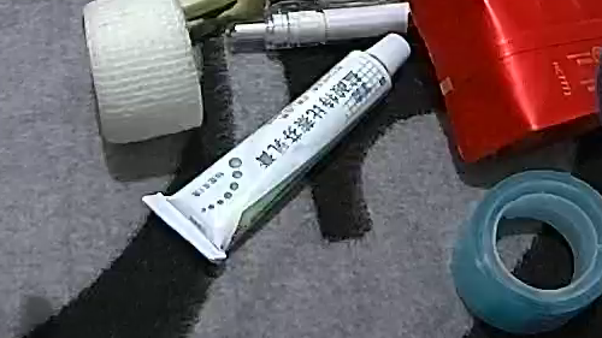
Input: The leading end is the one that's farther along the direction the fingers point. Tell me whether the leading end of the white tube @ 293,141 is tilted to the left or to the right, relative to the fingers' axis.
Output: Right
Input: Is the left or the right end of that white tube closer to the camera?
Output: The left end
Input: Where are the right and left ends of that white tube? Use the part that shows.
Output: 403,37 and 177,240
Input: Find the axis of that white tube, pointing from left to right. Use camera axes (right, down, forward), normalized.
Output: x=0.68, y=-0.65, z=0.34
